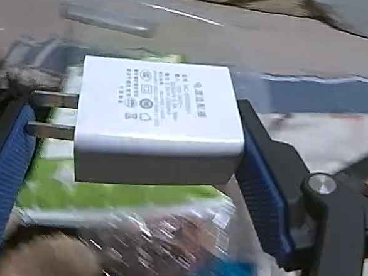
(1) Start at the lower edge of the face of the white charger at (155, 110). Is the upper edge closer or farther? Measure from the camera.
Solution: Farther.
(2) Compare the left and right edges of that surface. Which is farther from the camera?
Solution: Right.
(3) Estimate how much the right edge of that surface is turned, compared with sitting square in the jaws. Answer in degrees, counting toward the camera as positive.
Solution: -4
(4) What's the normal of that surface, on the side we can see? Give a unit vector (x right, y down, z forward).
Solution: (0.19, -0.54, -0.82)
